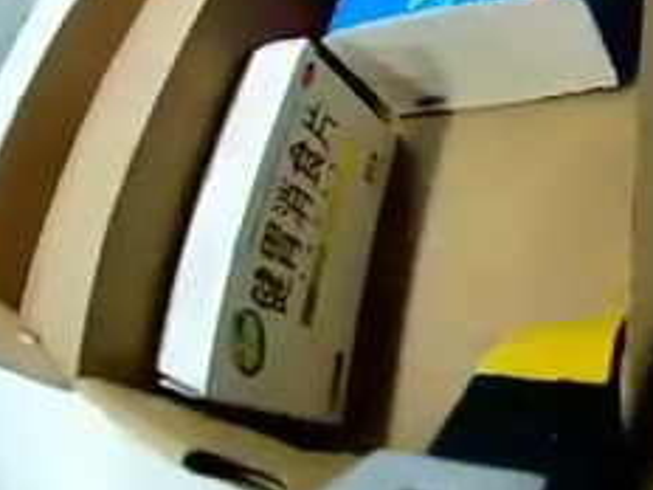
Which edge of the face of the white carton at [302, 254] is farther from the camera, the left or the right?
right

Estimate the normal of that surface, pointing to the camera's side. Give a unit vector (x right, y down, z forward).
x=0.73, y=0.07, z=-0.68

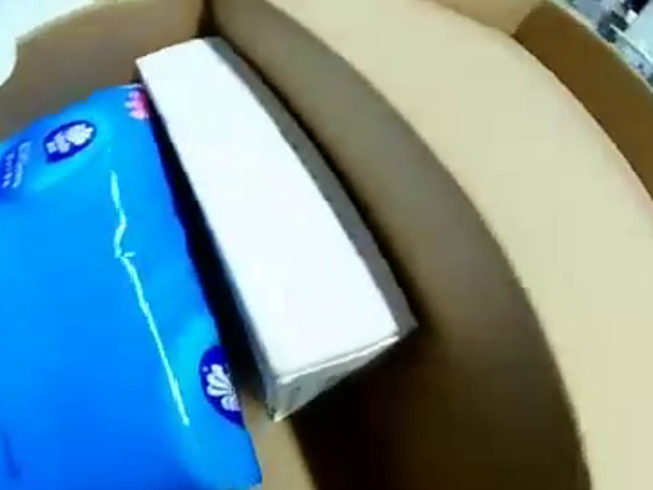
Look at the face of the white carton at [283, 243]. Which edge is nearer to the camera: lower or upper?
lower

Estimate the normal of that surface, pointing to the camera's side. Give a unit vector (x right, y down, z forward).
x=0.11, y=-0.53, z=-0.84

